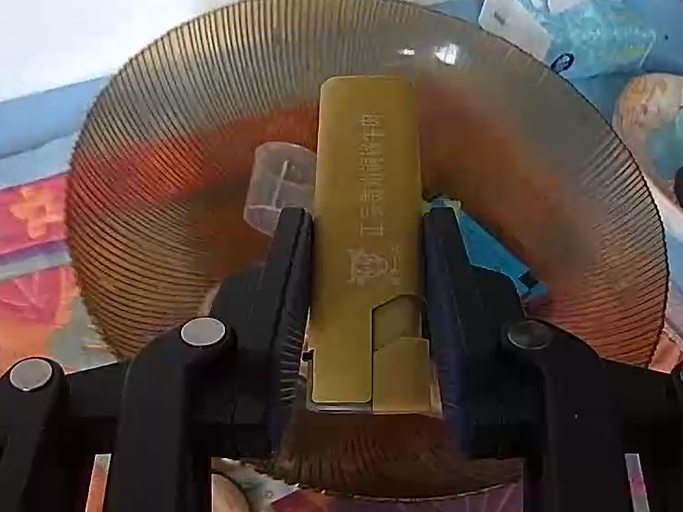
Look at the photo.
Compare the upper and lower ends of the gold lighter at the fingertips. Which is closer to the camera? The lower end.
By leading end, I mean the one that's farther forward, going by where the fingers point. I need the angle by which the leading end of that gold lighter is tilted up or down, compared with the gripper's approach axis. 38° up.
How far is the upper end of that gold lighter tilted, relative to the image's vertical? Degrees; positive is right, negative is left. 1
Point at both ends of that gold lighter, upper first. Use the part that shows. (371, 74) and (367, 417)
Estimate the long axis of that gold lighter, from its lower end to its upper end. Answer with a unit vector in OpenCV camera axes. [0.03, -0.94, 0.33]
